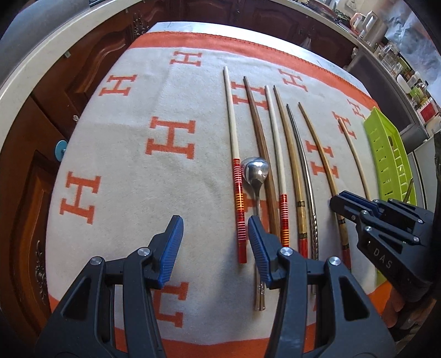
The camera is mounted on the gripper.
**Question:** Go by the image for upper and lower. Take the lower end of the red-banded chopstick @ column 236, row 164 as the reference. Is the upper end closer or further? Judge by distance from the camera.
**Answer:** further

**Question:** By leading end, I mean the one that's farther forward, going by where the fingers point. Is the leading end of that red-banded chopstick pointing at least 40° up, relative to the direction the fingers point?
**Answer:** yes

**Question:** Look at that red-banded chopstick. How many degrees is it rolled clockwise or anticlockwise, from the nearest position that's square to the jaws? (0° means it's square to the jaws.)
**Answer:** 2° anticlockwise

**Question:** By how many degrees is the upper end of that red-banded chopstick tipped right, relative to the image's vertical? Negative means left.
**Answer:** -5

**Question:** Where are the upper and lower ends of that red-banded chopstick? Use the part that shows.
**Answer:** column 225, row 66 and column 242, row 263

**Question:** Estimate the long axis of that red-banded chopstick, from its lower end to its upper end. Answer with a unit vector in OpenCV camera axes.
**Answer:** (-0.04, -0.94, 0.34)

